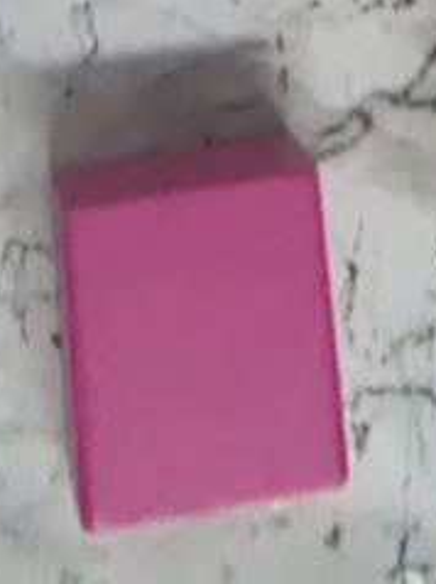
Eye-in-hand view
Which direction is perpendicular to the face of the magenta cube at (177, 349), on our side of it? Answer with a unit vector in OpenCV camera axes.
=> (0.17, 0.28, -0.94)
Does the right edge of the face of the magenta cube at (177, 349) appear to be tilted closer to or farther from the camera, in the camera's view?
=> farther from the camera
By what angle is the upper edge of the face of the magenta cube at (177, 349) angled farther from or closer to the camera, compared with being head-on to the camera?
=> 18° closer to the camera
